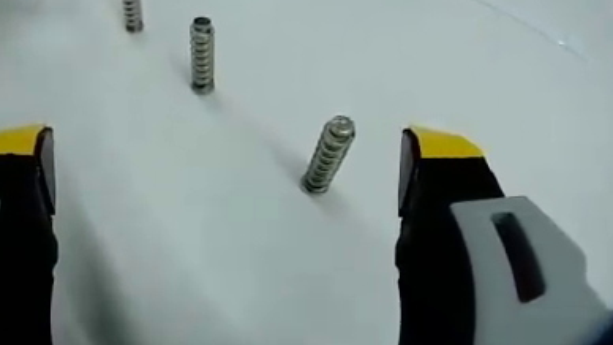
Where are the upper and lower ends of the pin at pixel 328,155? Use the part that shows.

345,116 and 310,193

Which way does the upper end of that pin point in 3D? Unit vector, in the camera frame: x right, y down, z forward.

x=0.21, y=-0.57, z=-0.79

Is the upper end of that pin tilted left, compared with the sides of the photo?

no

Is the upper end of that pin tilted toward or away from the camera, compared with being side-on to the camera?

toward

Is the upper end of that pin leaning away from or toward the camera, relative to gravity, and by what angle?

away by 3°

